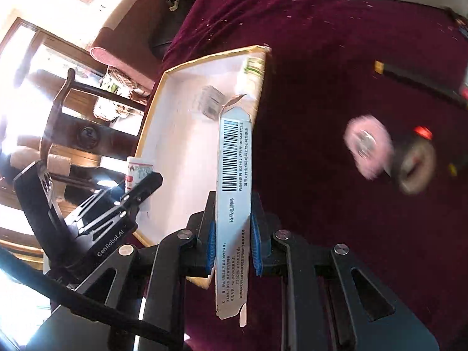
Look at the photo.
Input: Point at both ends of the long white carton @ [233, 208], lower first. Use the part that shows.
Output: [229, 319] and [238, 94]
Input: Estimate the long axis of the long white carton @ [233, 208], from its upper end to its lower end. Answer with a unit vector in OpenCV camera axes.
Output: [-0.04, 0.99, -0.09]
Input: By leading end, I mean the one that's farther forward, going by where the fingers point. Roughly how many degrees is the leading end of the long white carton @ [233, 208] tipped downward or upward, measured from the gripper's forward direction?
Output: 62° up
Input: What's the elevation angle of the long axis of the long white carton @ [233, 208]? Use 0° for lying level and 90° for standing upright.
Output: 2°
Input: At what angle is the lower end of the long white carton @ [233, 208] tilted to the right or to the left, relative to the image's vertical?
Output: 2° left
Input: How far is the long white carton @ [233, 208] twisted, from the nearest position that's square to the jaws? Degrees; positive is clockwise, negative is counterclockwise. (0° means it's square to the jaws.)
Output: 2
